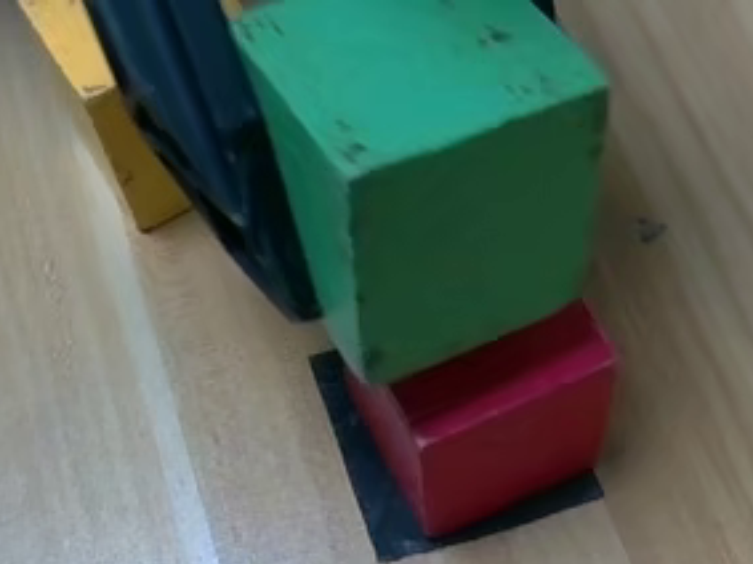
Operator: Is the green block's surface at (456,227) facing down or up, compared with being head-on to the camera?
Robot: down
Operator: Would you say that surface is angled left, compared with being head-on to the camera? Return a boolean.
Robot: false
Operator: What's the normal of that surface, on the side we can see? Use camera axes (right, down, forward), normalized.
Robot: x=0.42, y=0.59, z=-0.69
